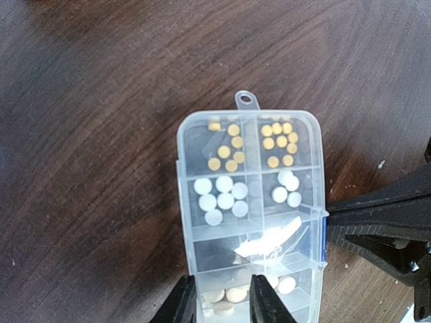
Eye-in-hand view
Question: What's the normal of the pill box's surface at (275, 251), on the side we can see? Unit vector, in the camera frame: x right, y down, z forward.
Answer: x=0.16, y=-0.05, z=-0.98

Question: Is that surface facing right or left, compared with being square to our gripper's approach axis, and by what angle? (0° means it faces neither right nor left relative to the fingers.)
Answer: right by 13 degrees

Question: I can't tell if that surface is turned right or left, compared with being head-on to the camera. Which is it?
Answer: right

